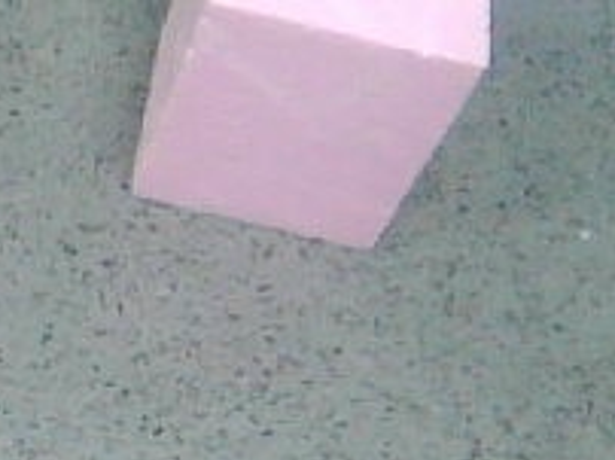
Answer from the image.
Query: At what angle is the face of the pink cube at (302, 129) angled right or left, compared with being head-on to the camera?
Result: Left by 6 degrees.
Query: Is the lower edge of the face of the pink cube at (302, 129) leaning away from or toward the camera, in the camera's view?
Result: Away.
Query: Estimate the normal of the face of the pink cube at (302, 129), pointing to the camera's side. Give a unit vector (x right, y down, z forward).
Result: [-0.08, 0.72, -0.69]
